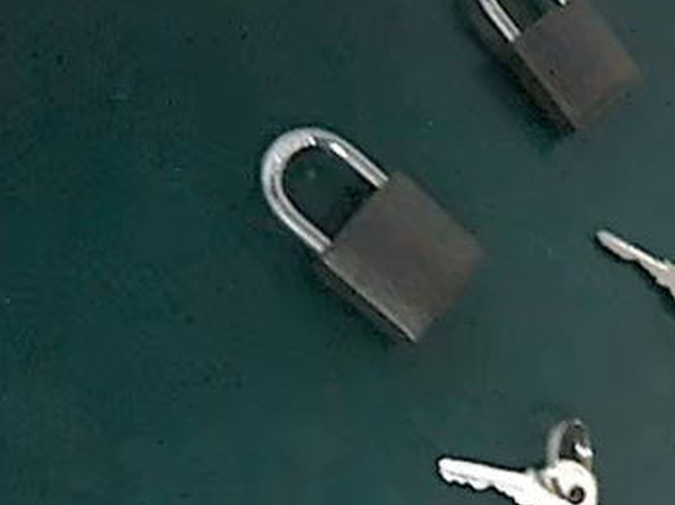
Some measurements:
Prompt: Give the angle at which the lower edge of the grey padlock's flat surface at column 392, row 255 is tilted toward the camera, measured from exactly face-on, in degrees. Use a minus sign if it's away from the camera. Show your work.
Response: Normal (right, down, forward): x=0.32, y=-0.29, z=-0.90
Result: 18

